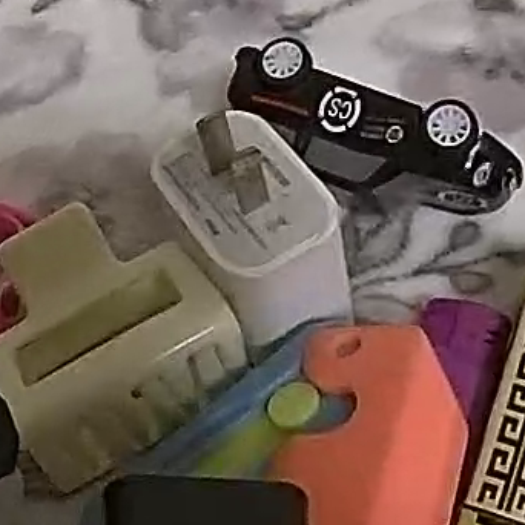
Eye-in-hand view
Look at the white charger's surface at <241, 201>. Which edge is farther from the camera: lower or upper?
upper
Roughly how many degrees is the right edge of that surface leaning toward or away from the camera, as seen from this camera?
toward by 13 deg
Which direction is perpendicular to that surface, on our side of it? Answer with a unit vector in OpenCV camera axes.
(-0.17, -0.54, -0.83)
